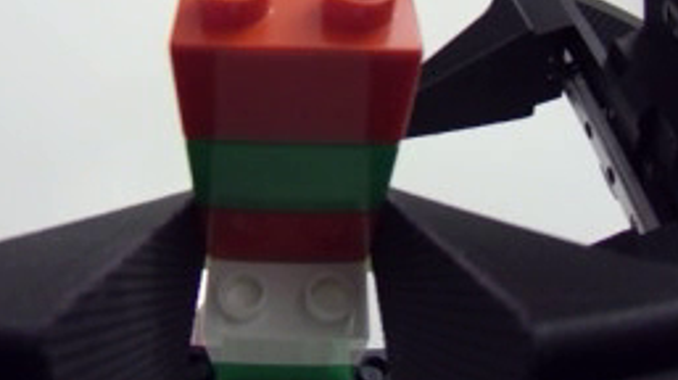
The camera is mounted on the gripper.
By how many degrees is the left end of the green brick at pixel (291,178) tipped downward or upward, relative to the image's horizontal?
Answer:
2° up
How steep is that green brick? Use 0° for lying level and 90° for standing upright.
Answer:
19°
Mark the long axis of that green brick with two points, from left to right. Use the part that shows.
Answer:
(187,173) and (396,181)
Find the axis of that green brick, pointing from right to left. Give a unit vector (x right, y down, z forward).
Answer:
[-0.99, -0.02, -0.11]
